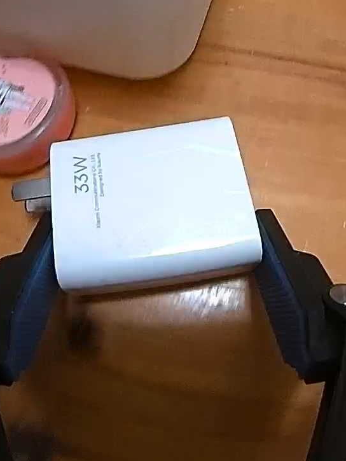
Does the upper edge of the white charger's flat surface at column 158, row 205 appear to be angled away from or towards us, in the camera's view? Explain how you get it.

Normal (right, down, forward): [-0.01, -0.24, -0.97]
Result: Away from us.

